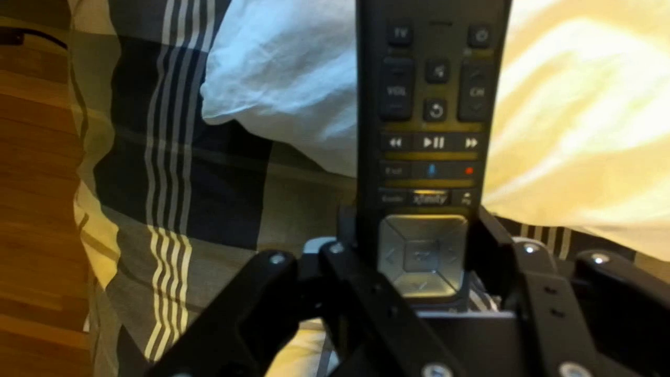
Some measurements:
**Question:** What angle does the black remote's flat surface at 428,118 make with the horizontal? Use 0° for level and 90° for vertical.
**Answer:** 7 deg

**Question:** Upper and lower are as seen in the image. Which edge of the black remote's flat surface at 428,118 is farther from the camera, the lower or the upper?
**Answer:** Lower

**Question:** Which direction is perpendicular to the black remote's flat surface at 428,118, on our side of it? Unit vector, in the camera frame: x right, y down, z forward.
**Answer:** x=0.05, y=0.33, z=-0.94

